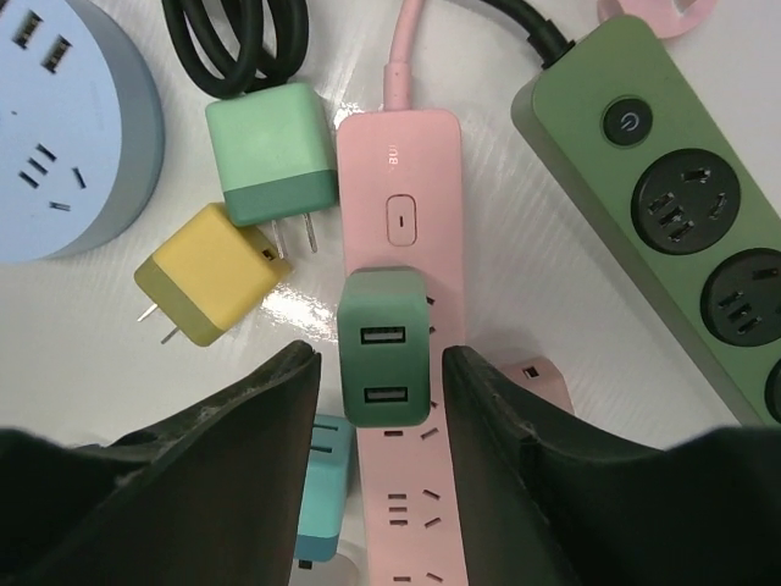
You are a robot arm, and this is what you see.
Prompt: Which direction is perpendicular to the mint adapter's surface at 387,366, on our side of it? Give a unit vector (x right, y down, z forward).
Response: [-0.01, 0.21, -0.98]

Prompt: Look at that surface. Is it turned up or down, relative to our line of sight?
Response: down

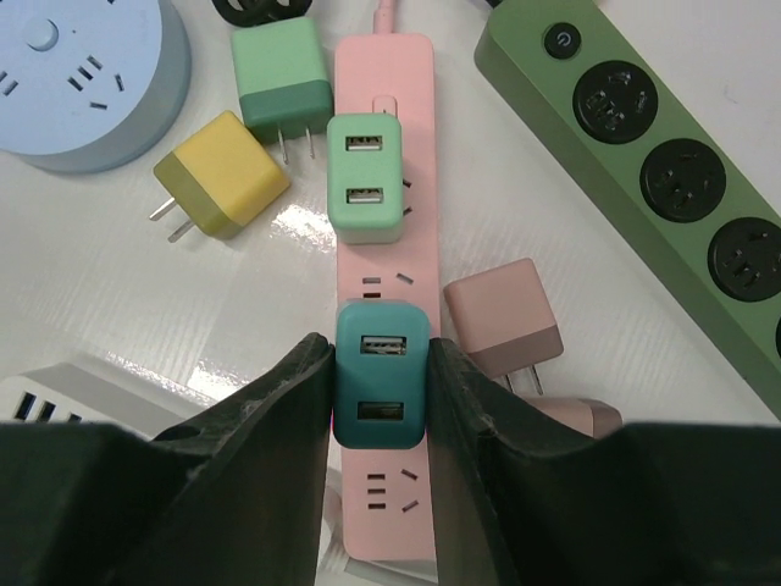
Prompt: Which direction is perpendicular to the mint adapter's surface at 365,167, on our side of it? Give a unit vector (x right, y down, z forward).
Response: [0.01, -0.04, -1.00]

